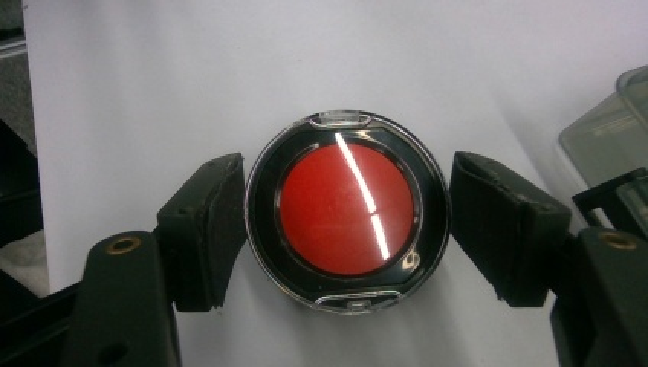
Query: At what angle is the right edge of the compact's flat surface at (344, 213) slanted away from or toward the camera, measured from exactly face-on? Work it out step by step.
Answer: Normal (right, down, forward): [-0.01, -0.21, -0.98]
Result: away from the camera by 3 degrees
